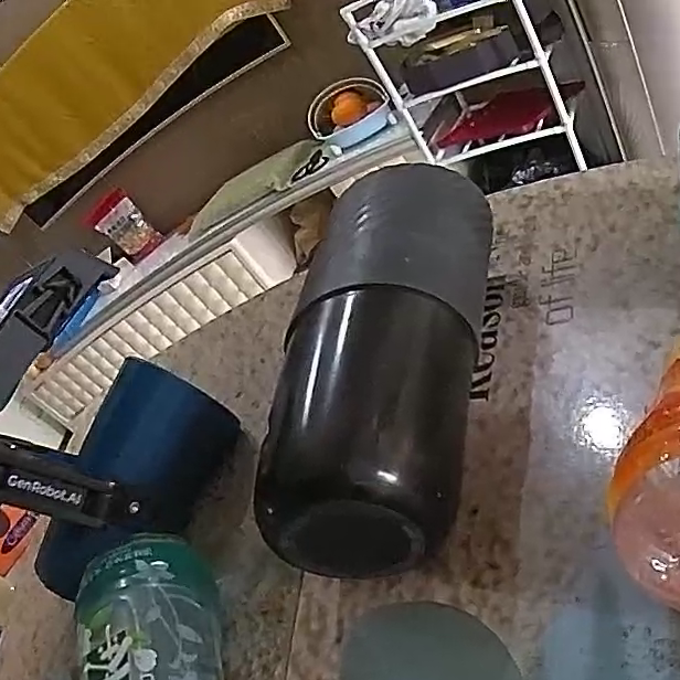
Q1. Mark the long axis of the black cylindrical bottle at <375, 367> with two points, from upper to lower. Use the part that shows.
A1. <424, 165> and <347, 577>

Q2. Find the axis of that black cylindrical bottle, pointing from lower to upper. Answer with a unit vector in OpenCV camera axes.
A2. [0.13, -0.76, 0.64]

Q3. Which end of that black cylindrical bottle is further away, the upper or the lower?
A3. upper

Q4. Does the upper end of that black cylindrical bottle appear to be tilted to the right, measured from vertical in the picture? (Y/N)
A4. Y

